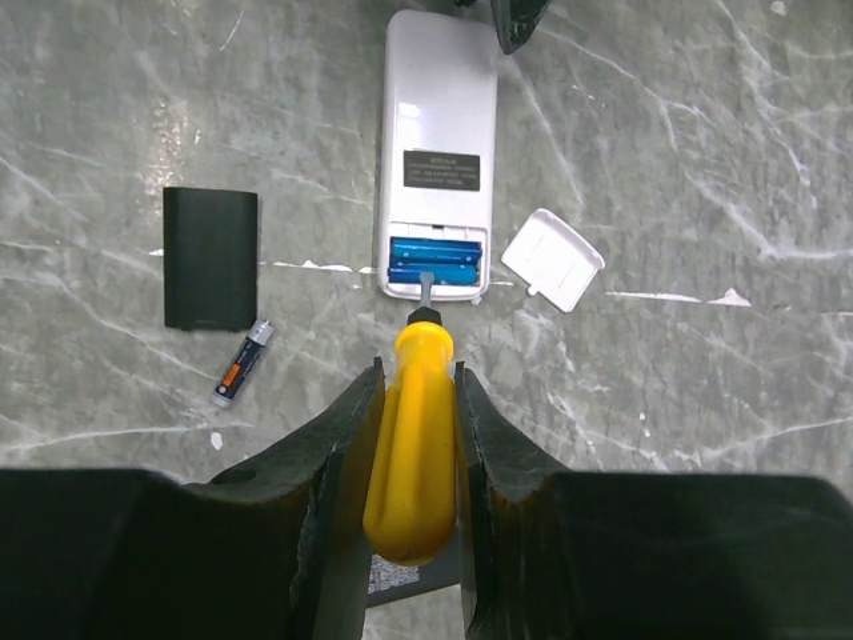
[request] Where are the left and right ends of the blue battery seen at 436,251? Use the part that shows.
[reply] 390,248 and 481,253
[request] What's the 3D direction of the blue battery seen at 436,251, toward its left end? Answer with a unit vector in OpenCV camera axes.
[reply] x=-0.97, y=-0.03, z=-0.22
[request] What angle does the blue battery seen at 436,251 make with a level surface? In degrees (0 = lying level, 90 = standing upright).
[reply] 0 deg
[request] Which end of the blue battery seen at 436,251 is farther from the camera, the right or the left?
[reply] the right end
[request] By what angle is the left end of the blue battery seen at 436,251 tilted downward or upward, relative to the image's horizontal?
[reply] upward by 3 deg
